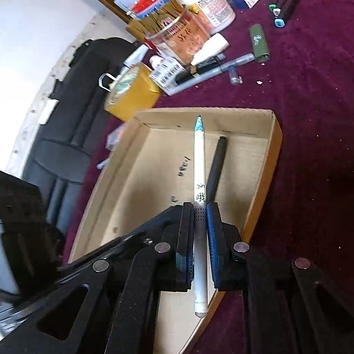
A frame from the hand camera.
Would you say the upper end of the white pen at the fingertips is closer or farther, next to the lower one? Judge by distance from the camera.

Farther

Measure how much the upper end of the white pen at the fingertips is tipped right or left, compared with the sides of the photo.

Left by 1°

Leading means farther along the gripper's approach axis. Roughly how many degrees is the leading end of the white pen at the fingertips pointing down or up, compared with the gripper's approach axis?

Up by 38°

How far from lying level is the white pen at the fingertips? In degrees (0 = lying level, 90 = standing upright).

7°

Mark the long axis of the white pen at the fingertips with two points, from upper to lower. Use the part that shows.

[199, 116] and [201, 317]

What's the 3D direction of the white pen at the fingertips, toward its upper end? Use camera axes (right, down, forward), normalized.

x=0.05, y=-0.85, z=0.52

